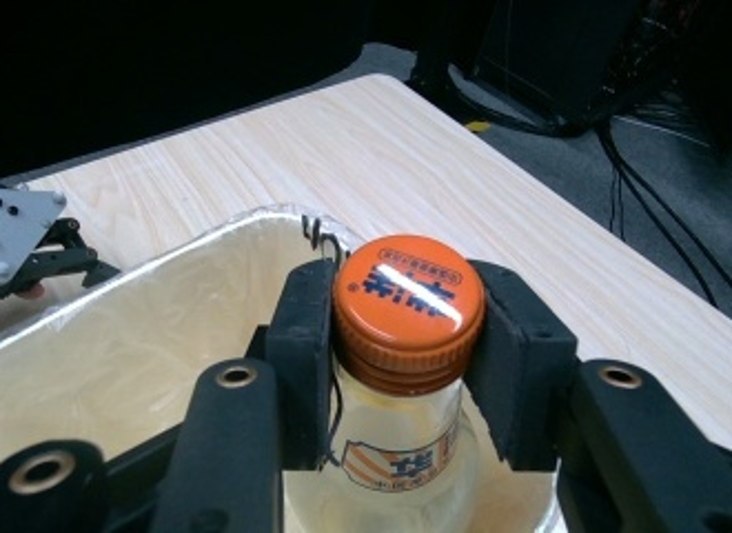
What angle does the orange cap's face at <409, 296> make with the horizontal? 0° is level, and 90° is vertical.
7°
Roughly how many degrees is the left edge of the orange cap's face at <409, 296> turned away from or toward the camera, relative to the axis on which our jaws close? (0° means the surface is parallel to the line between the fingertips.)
1° toward
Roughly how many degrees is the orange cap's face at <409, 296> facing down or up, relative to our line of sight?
42° up
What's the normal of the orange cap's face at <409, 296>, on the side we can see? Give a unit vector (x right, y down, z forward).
x=0.04, y=-0.71, z=-0.70
